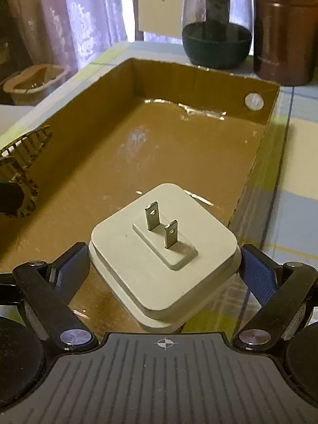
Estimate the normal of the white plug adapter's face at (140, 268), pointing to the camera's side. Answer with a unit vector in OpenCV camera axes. [-0.07, -0.60, -0.80]
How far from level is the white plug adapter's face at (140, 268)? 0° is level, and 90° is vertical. 2 deg.
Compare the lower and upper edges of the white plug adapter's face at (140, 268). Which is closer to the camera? The lower edge.
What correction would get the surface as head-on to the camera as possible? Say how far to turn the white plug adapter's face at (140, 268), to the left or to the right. Turn it to the right by 8 deg.
